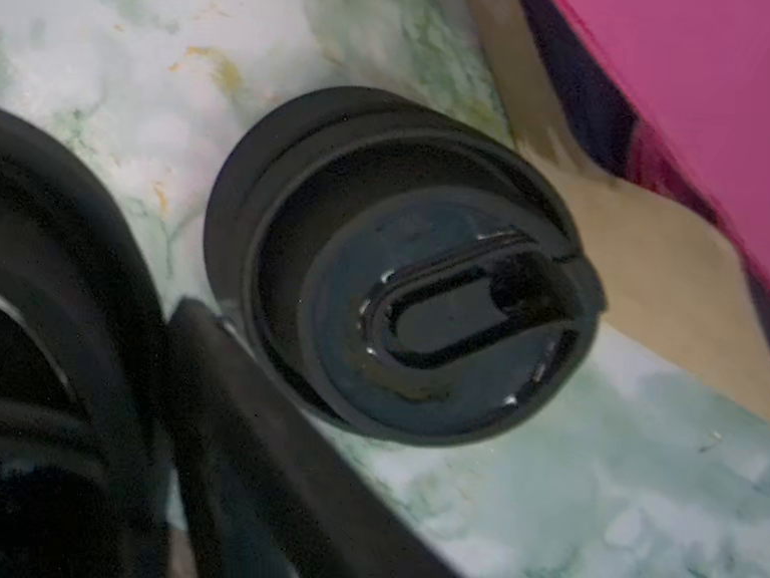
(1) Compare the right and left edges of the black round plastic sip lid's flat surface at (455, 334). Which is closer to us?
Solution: left
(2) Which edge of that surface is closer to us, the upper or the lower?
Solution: upper
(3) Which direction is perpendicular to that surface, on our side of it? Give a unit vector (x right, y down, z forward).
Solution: [0.42, 0.48, -0.77]
